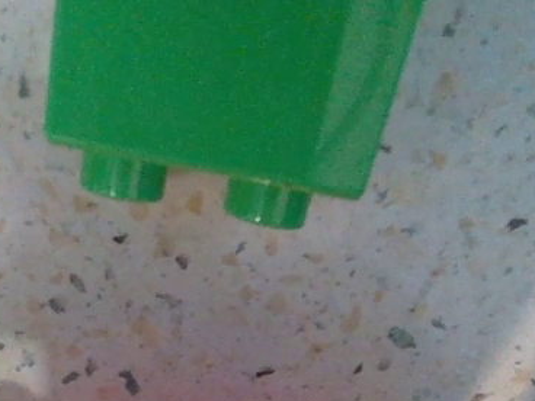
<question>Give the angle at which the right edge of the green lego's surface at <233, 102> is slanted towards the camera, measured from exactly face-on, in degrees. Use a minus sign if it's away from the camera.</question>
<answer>-7</answer>
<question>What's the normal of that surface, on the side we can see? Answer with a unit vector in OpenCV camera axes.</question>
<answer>(0.18, 0.16, -0.97)</answer>
